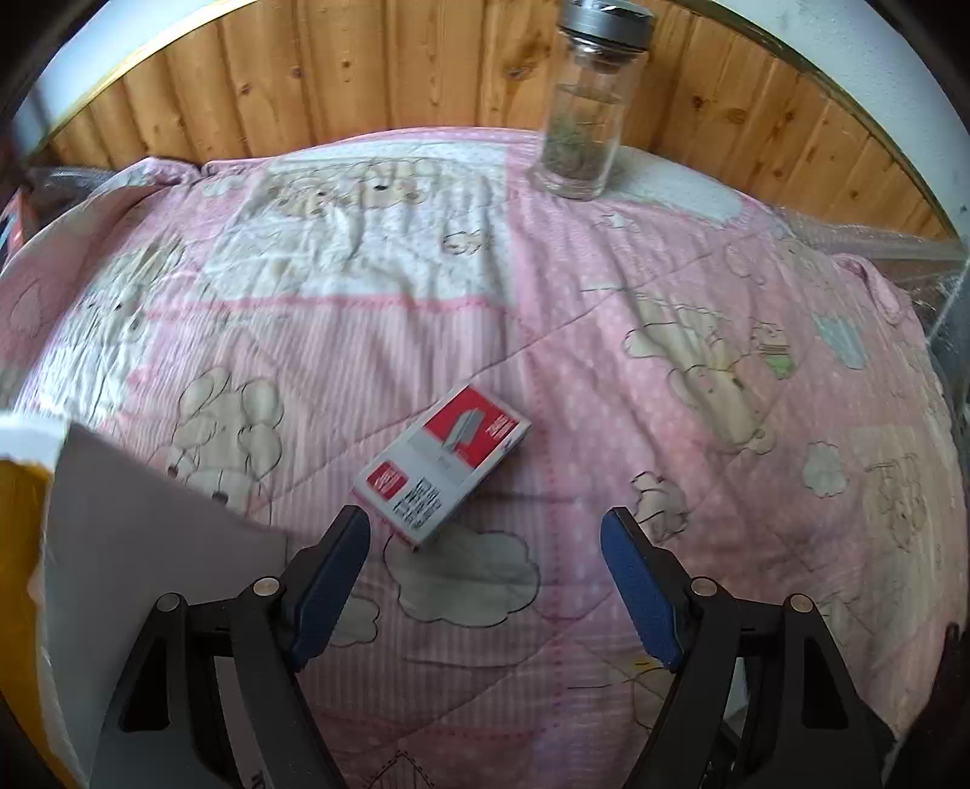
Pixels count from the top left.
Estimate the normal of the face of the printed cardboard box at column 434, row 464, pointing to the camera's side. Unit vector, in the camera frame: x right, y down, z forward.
x=0.09, y=-0.51, z=-0.85

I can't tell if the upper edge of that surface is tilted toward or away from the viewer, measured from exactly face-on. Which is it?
away from the viewer

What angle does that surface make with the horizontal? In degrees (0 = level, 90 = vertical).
2 degrees

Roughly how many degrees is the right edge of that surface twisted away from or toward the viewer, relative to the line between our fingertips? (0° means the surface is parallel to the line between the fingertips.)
away from the viewer by 4 degrees

